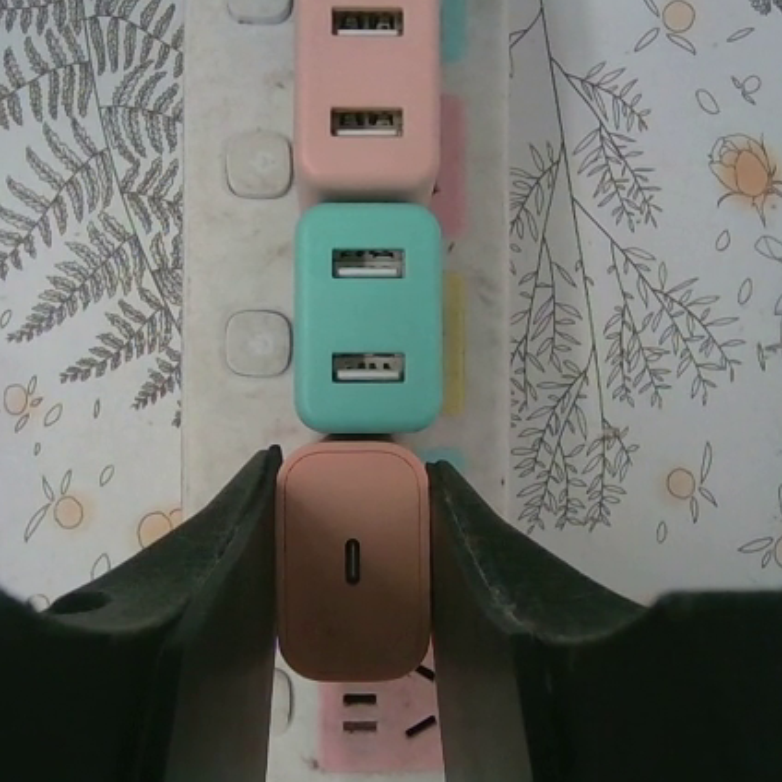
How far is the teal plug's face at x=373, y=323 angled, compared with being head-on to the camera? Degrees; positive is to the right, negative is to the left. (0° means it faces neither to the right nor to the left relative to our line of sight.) 2
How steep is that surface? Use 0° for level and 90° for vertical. 2 deg
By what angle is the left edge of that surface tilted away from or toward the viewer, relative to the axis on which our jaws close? toward the viewer by 2 deg
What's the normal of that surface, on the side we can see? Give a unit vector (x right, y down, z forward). (0.07, -0.03, -1.00)
